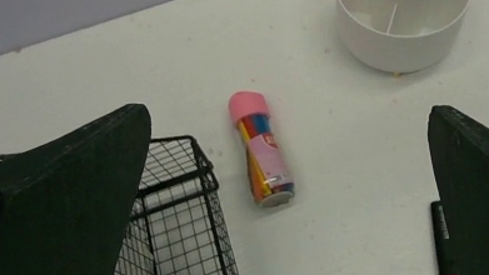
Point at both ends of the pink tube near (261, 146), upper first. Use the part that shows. (242, 90) and (280, 204)
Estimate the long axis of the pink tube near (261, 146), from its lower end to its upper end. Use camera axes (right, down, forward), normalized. x=-0.26, y=-0.82, z=0.50
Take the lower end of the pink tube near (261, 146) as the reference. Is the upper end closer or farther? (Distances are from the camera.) Farther
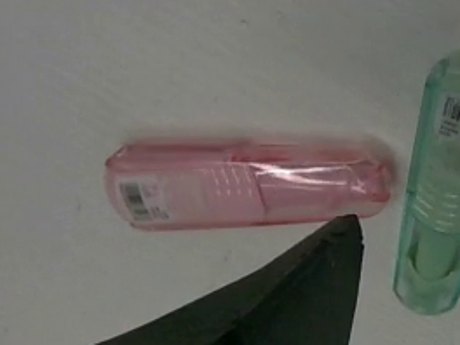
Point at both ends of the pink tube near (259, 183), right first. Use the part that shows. (396, 181) and (103, 185)
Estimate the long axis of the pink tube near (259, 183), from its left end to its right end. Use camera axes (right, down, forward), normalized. x=0.88, y=-0.01, z=-0.47
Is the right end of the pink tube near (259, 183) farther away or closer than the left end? Closer
